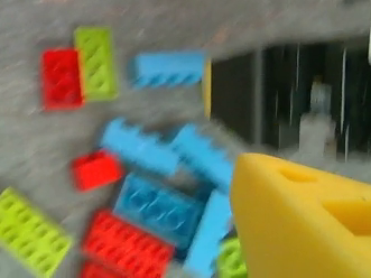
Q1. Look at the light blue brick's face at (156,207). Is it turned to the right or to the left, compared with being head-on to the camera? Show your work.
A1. Normal (right, down, forward): x=0.39, y=-0.09, z=-0.91
Result: right

